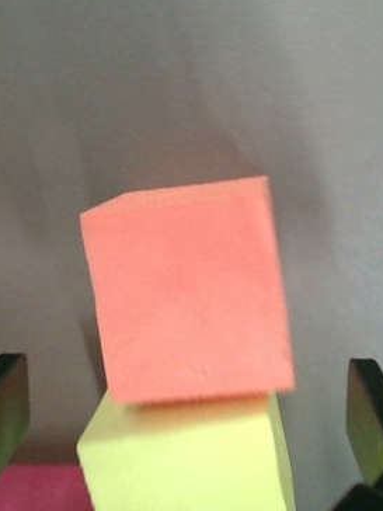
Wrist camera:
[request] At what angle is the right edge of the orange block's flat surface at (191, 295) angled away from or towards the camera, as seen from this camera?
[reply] 7 degrees towards
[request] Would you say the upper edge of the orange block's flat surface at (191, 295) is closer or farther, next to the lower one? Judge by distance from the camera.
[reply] closer
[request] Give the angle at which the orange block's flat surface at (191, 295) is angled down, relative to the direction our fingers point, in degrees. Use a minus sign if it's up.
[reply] -1
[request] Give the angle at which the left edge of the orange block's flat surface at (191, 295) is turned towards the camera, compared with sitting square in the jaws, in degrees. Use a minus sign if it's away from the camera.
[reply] -3
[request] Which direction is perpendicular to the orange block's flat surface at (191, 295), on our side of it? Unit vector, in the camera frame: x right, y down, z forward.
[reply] (-0.12, 0.20, -0.97)
